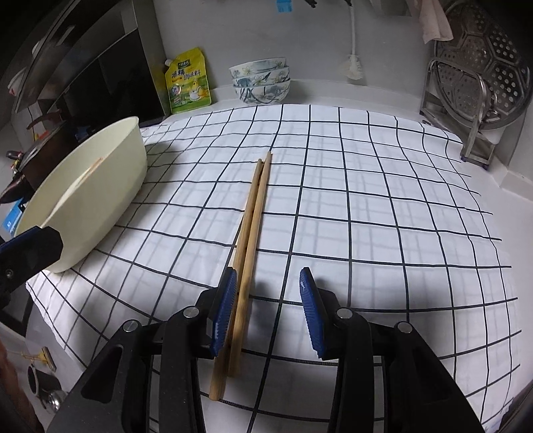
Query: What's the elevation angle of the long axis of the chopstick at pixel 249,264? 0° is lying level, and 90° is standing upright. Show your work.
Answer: Ends: upper 269,151; lower 231,376
Axis, lower to upper (right, down, forward): (0.11, -0.75, 0.65)
Up: (-0.11, -0.66, -0.74)
Result: 0°
